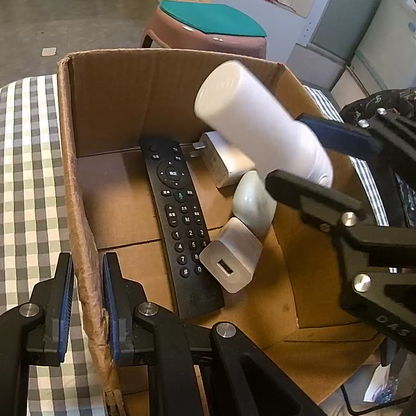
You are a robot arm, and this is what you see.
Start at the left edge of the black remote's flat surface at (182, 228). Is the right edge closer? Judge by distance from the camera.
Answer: no
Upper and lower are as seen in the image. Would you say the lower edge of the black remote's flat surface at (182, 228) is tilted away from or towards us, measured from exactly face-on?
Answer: towards us
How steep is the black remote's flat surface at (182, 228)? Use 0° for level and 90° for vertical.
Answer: 1 degree
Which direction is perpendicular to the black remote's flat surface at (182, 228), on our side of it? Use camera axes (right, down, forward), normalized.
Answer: x=0.40, y=-0.38, z=-0.84
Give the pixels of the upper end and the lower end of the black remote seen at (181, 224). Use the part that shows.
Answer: (158, 132) and (196, 316)
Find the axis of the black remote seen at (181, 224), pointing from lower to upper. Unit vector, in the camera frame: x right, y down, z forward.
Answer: x=-0.25, y=-0.92, z=0.29
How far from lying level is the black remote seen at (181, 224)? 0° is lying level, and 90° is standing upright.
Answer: 1 degree
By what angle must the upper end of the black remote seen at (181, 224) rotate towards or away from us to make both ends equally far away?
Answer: turn it towards us by 17 degrees
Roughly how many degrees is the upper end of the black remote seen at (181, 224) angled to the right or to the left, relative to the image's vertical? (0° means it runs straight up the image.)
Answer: to the left by 12 degrees
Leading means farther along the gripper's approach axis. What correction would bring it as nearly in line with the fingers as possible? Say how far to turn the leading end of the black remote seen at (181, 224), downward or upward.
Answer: turn it downward by 50 degrees
